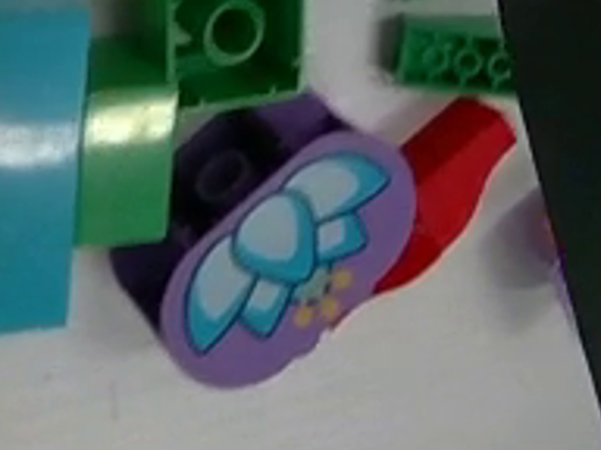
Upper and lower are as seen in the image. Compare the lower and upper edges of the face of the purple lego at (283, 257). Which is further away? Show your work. Normal (right, down, forward): [0.47, 0.40, -0.79]
Result: the lower edge
